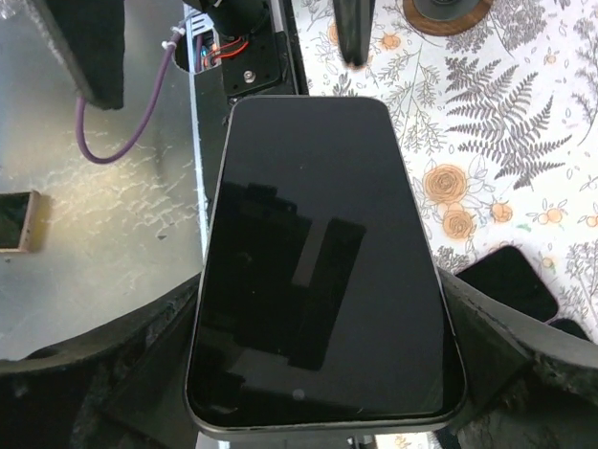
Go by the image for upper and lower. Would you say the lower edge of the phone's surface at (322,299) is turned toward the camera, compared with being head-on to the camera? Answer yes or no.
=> yes
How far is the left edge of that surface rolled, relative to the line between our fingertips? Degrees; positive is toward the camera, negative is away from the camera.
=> 2
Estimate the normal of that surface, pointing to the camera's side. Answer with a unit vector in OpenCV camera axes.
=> [-0.02, -0.65, -0.76]
